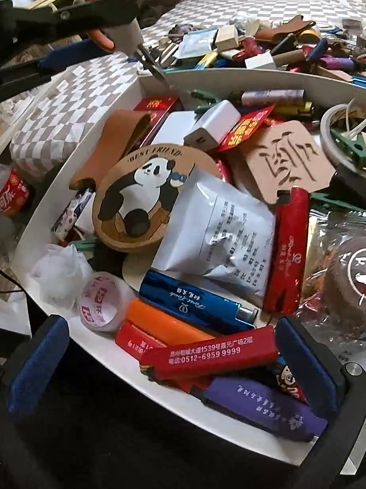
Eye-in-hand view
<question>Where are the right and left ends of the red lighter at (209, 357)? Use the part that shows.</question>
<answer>(276, 342) and (140, 367)</answer>
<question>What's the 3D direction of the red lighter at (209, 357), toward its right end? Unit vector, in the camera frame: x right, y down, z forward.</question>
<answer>(0.90, -0.32, -0.29)</answer>
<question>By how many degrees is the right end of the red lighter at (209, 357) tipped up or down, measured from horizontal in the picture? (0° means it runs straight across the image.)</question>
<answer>10° up.</answer>
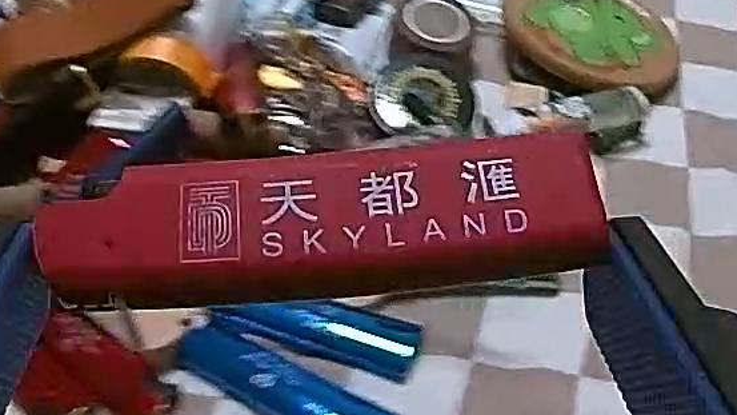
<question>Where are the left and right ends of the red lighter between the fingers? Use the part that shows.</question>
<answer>(31, 251) and (604, 191)</answer>
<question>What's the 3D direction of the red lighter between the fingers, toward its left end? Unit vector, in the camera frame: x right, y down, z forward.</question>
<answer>(-0.99, 0.11, -0.07)</answer>
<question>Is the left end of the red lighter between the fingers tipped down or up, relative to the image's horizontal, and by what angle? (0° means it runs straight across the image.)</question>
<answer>6° down.</answer>
